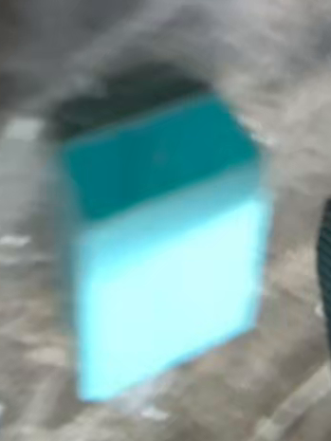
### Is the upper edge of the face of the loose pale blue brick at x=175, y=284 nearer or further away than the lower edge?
nearer

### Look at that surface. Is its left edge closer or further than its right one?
closer

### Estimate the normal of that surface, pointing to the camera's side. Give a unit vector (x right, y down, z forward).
(0.44, 0.69, -0.57)

